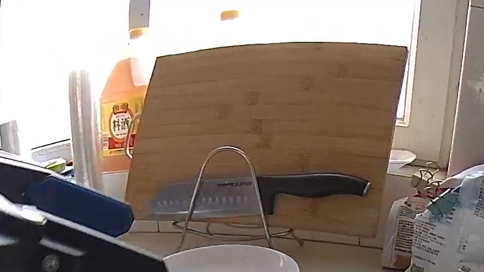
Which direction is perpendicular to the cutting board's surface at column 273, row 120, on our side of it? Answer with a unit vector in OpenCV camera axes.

(-0.40, -0.28, -0.87)

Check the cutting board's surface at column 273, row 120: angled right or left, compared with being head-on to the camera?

Left.

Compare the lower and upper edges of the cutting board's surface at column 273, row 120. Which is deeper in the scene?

The upper edge.

